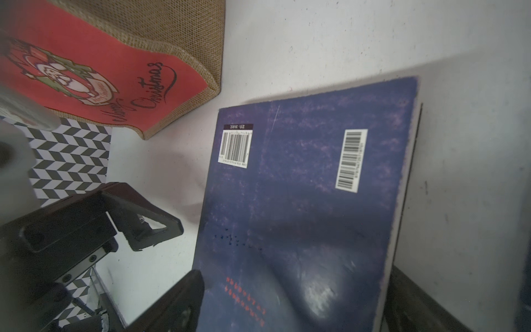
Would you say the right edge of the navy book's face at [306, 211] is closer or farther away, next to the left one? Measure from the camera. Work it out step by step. Normal (right, down, forward): x=-0.68, y=-0.18, z=-0.71
Result: Closer
